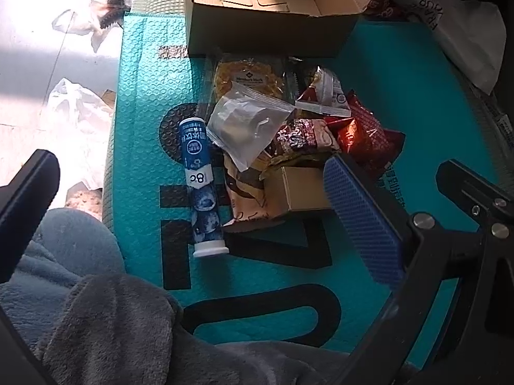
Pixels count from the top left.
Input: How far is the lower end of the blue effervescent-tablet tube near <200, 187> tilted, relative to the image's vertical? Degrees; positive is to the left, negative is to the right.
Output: -9
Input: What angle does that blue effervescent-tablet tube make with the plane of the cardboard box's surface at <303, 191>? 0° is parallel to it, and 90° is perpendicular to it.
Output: 2°
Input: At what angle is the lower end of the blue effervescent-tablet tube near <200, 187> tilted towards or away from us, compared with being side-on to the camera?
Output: towards us by 17°
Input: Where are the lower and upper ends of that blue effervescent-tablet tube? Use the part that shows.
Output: <211, 256> and <190, 117>
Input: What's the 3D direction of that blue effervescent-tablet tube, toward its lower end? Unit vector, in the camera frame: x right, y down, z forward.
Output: [0.22, 0.95, -0.24]
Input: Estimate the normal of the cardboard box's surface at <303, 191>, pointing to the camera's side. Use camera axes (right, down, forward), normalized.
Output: [0.50, -0.29, -0.82]
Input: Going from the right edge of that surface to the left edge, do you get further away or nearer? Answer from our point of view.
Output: nearer
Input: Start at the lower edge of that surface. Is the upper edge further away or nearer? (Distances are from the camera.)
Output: further away
